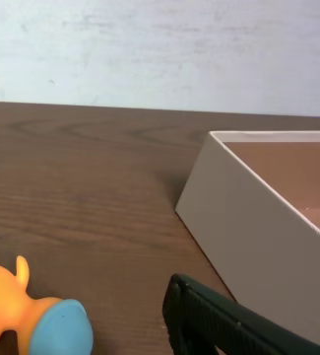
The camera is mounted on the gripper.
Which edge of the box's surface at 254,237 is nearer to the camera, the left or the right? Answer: Right.
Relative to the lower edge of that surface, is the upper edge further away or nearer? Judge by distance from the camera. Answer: Nearer.
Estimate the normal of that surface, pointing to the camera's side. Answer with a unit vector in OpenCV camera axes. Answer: x=-0.86, y=0.10, z=-0.49
